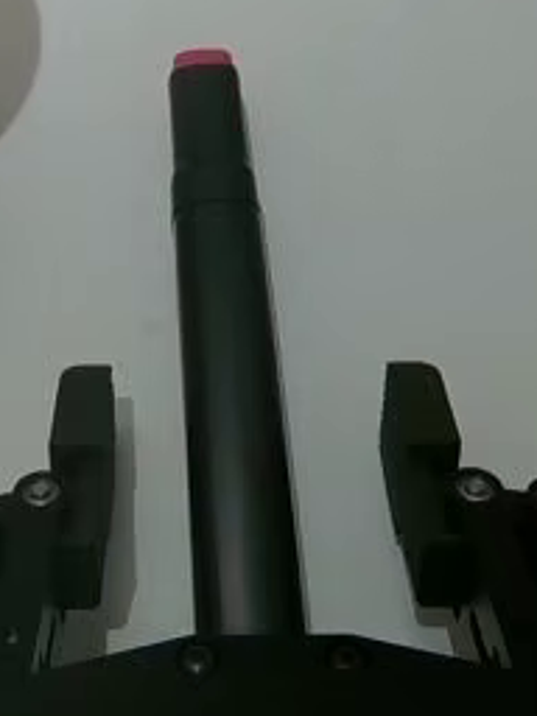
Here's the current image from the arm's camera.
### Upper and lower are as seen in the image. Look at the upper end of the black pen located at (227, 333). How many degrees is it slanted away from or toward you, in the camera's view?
away by 29°

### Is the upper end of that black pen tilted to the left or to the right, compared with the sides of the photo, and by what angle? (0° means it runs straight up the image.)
left by 5°

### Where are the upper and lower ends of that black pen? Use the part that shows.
(201, 50) and (255, 637)

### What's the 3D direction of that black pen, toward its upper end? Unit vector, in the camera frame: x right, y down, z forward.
x=-0.10, y=-0.89, z=0.44

